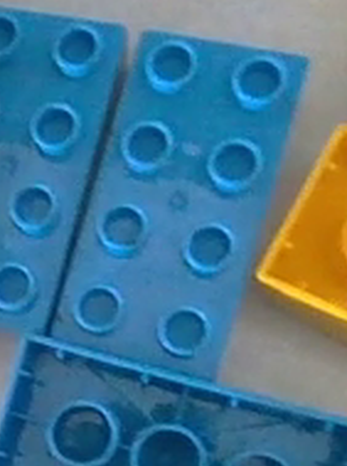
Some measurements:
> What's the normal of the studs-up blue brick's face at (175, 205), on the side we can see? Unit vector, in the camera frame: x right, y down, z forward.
[0.02, -0.24, -0.97]
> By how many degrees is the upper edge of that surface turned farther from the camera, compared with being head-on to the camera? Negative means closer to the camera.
16
